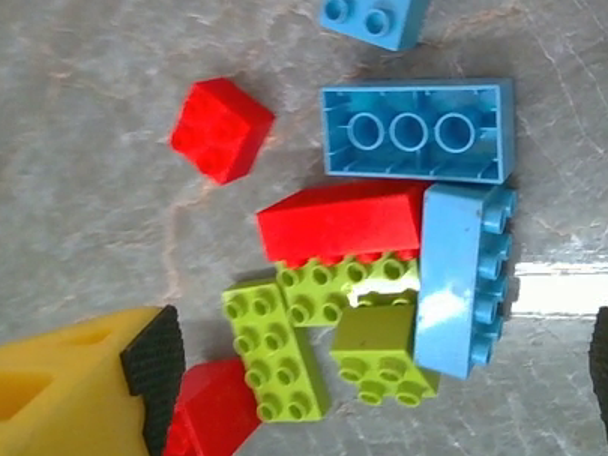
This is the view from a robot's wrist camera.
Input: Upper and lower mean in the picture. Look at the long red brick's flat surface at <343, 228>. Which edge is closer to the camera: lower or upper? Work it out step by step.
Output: Normal (right, down, forward): (-0.52, 0.37, -0.77)
Result: The upper edge
